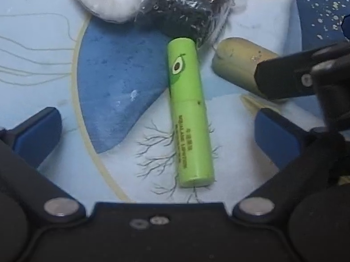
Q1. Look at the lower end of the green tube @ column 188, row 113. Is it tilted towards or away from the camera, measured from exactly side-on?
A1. Towards

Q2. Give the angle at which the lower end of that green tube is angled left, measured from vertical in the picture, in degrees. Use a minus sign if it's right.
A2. -7

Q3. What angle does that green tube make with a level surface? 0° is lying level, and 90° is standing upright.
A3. 1 deg

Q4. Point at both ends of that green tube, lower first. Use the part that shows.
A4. column 197, row 187 and column 179, row 38

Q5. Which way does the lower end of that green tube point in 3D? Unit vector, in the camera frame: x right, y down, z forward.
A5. x=0.09, y=0.93, z=-0.35

